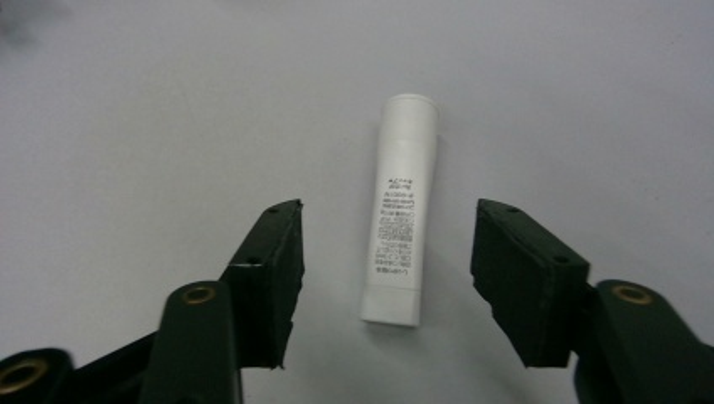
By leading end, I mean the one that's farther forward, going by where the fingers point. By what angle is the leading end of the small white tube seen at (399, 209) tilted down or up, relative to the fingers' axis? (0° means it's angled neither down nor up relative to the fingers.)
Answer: Up by 54°
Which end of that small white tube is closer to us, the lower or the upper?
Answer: Lower
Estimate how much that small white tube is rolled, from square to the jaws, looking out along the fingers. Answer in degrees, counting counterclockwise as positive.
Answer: -11
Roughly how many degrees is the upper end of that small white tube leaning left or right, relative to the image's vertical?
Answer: Right by 7°
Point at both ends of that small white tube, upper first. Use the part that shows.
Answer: (414, 94) and (385, 323)
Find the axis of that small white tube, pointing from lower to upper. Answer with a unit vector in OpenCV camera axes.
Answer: x=0.15, y=-0.94, z=0.31
